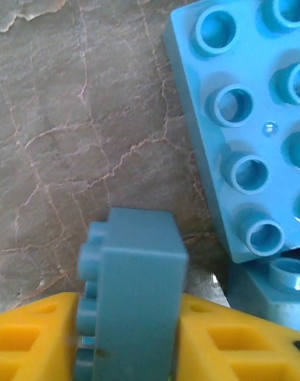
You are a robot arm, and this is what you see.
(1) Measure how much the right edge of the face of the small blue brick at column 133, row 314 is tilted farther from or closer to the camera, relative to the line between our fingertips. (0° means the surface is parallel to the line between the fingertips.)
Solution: Closer by 2°.
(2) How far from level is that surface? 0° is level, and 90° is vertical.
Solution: 2°.
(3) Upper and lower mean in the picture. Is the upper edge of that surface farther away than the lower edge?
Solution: No.
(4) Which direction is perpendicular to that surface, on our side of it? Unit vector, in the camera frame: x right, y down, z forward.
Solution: x=0.04, y=0.20, z=-0.98
